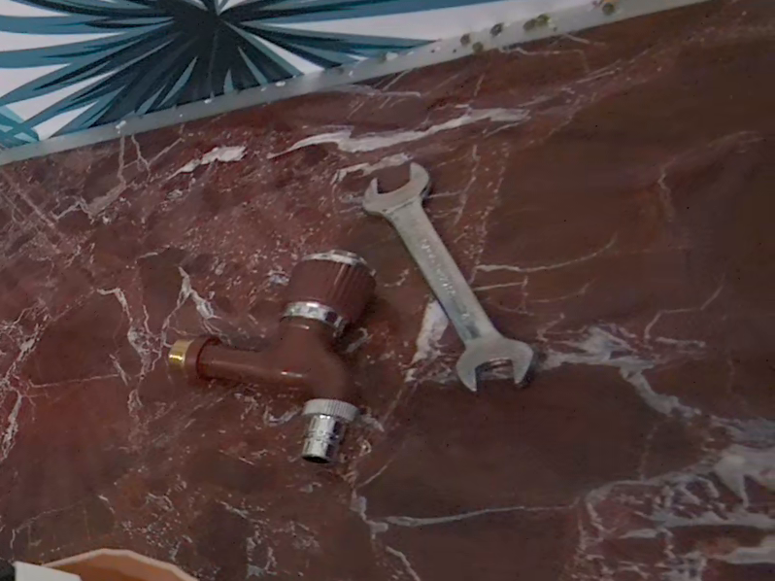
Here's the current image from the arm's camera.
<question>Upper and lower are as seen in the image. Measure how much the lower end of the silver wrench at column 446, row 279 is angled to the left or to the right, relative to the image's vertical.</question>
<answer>30° right.</answer>
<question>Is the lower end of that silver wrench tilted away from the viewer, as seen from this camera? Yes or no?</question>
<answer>No.</answer>
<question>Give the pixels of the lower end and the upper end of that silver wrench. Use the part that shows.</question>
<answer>column 509, row 390 and column 385, row 173</answer>
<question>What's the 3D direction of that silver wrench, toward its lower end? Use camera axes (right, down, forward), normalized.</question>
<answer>[0.34, 0.70, -0.62]</answer>
